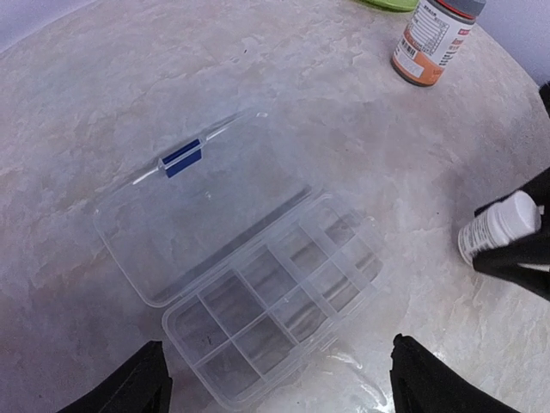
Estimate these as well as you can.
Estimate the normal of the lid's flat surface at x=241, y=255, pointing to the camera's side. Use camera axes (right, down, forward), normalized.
(0.10, -0.39, -0.92)
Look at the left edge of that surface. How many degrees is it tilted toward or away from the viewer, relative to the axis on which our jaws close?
7° toward.
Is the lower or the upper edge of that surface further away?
Upper.
